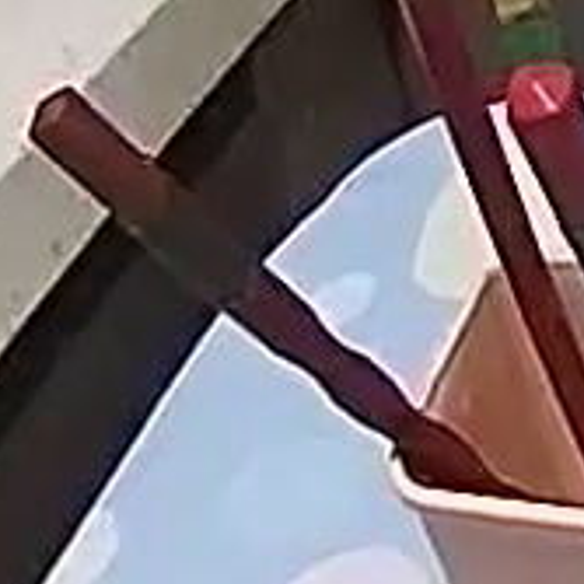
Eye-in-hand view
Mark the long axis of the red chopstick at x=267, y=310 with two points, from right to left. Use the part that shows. x=504, y=509 and x=40, y=102
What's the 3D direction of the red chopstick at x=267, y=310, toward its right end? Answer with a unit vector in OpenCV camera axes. x=0.68, y=0.56, z=0.47
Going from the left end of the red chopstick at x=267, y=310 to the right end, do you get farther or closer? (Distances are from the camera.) farther
